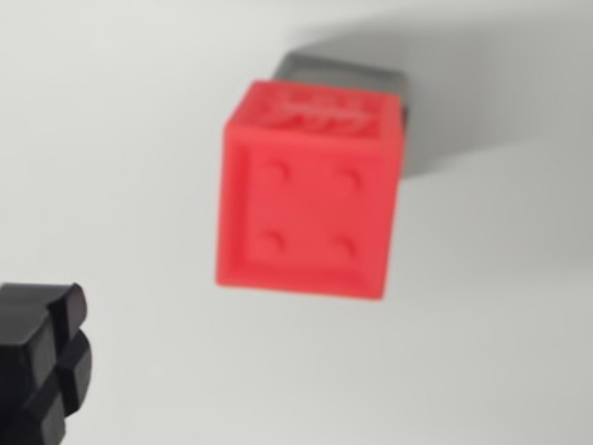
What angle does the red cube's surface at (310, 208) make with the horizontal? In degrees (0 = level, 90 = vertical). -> 0 degrees
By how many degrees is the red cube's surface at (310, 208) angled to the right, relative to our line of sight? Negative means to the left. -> -7
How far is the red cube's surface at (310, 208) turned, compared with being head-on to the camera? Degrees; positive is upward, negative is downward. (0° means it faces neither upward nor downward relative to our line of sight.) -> -24
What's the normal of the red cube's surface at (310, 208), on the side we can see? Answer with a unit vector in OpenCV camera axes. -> [-0.12, 0.42, -0.90]
